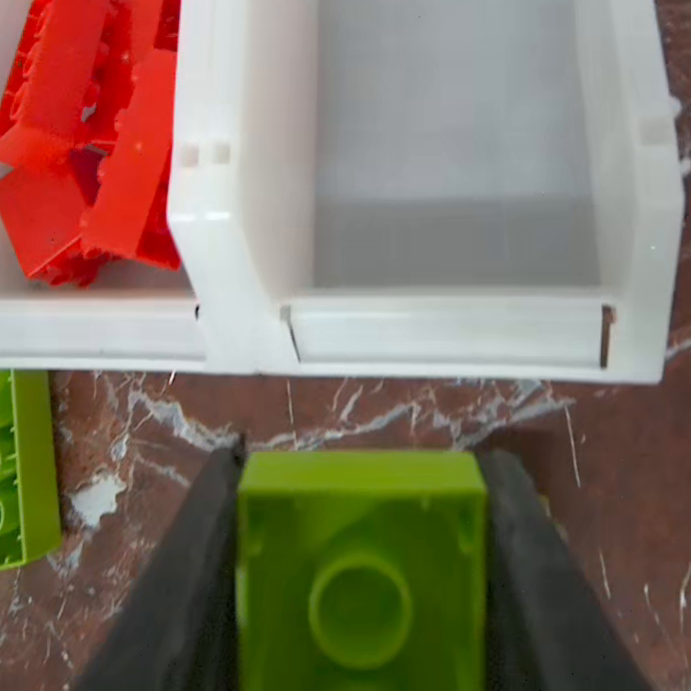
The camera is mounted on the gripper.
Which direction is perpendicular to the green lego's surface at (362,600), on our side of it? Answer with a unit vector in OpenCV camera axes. x=0.03, y=0.31, z=-0.95
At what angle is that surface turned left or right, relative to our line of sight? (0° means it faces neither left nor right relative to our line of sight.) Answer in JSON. {"direction": "right", "degrees": 4}
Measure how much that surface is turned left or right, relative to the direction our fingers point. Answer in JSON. {"direction": "right", "degrees": 2}
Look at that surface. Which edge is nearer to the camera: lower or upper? the upper edge
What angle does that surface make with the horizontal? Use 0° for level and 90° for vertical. 23°
